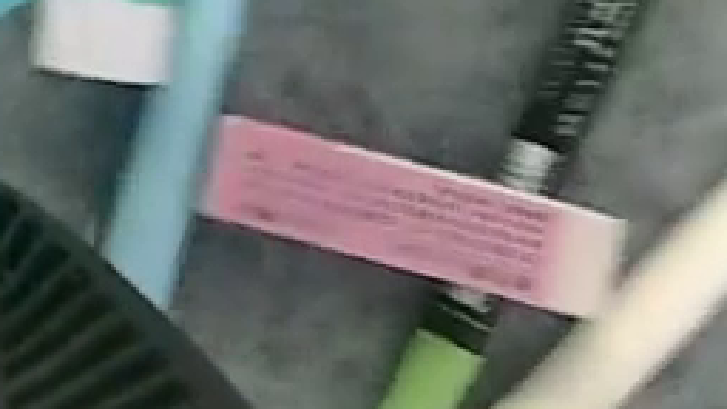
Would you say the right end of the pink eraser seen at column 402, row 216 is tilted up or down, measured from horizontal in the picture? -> down
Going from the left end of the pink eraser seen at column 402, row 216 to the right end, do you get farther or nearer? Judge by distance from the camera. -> farther
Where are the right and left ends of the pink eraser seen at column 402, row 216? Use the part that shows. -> column 616, row 277 and column 212, row 161
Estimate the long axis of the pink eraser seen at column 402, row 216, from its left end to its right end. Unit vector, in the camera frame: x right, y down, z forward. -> x=0.92, y=0.25, z=0.29
